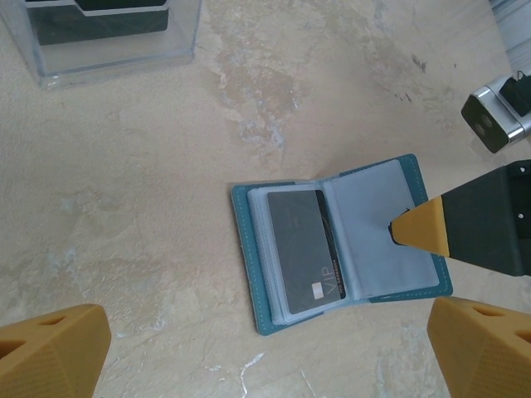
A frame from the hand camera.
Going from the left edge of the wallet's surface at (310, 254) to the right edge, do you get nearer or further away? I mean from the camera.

Further away

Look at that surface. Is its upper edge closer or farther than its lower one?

Farther

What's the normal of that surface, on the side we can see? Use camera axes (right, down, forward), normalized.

(0.50, -0.26, -0.83)

